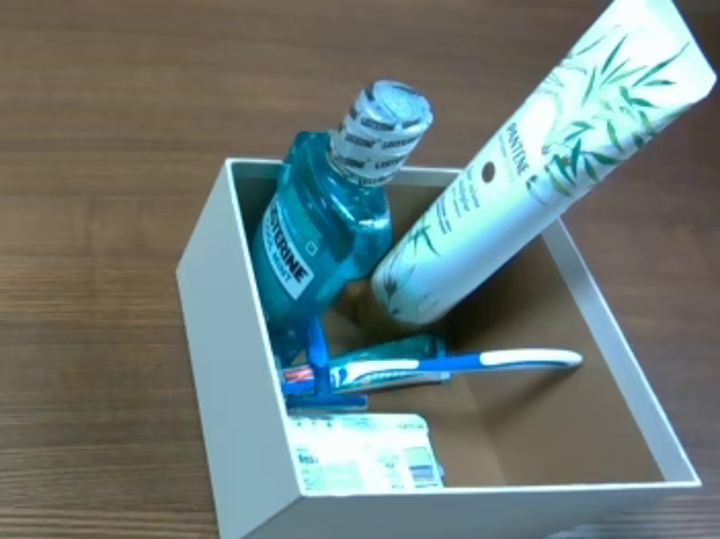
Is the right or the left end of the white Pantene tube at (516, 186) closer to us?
Right.

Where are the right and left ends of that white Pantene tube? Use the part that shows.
(691, 13) and (389, 315)

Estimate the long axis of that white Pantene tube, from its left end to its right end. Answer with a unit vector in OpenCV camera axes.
x=0.49, y=-0.63, z=-0.61

